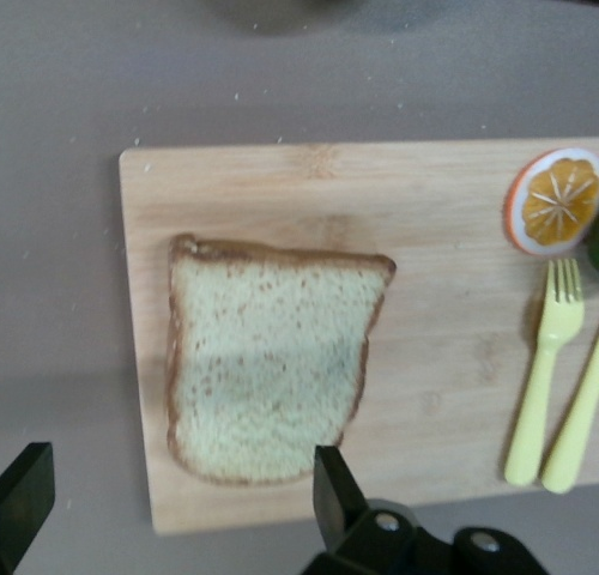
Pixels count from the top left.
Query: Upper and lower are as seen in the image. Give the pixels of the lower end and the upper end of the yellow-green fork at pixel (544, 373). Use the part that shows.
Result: (515, 485) and (574, 260)
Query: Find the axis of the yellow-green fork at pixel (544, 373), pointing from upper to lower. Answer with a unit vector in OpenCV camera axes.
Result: [-0.02, 0.93, 0.38]
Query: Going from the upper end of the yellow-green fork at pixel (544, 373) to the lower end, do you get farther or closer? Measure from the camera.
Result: farther
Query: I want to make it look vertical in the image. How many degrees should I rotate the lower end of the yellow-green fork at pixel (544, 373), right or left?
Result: turn it right by 15°
